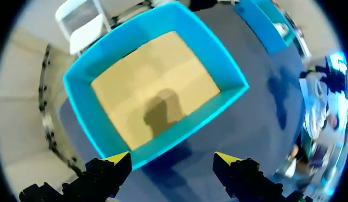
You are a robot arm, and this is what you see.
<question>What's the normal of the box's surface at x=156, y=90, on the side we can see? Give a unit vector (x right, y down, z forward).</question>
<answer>(0.10, -0.05, -0.99)</answer>
